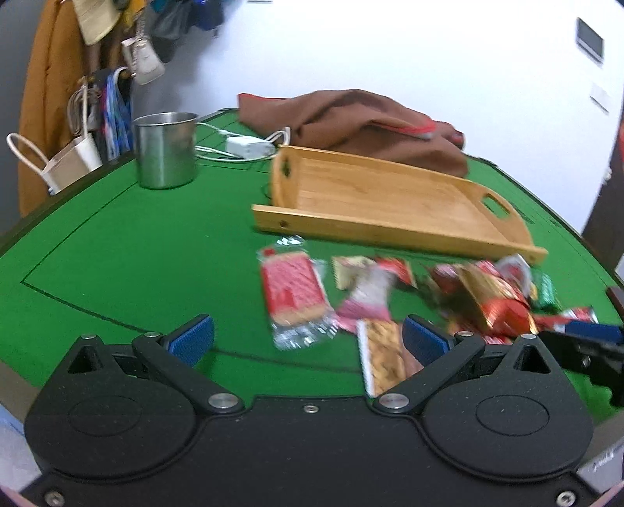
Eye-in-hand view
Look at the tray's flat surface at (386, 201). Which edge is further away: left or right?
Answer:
Right
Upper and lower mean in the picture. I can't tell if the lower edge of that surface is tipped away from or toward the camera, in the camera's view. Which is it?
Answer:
Toward
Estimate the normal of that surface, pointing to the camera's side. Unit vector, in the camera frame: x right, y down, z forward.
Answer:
(0.15, -0.81, -0.56)
